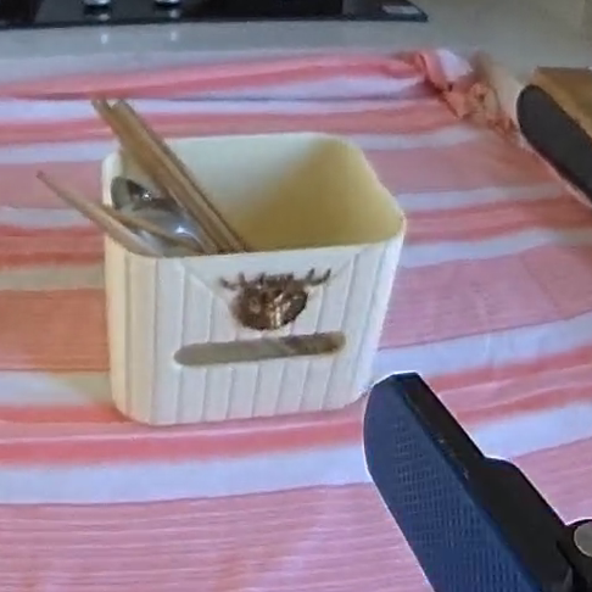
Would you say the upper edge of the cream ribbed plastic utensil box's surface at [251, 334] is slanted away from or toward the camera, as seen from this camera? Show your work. Normal (right, down, forward): x=0.25, y=0.64, z=-0.73
Result: toward the camera
